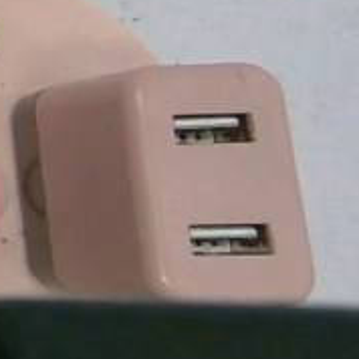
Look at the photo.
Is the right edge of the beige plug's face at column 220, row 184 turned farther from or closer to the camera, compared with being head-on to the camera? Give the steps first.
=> Normal (right, down, forward): [0.45, -0.07, -0.89]
Result: farther
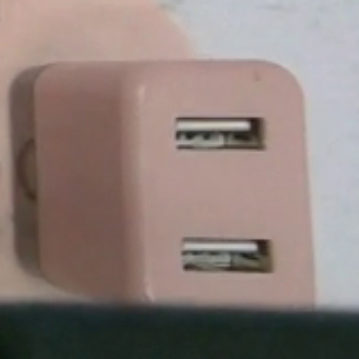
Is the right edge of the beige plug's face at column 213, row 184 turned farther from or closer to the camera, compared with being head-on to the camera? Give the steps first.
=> Normal (right, down, forward): [0.46, 0.05, -0.89]
Result: farther
